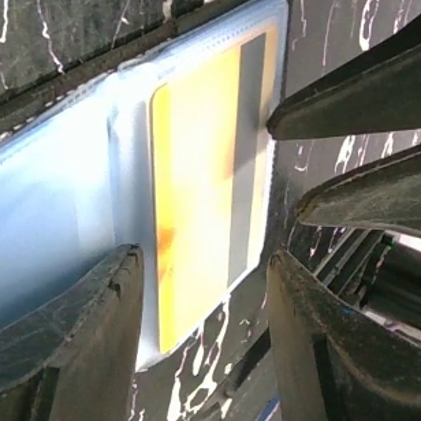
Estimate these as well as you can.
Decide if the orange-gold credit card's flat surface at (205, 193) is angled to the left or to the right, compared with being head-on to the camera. To the right
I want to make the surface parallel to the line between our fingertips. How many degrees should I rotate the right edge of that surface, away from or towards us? Turn it towards us by 57°
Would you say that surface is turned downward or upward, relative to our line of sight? Downward
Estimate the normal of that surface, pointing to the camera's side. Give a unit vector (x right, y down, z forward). x=0.84, y=0.33, z=-0.44
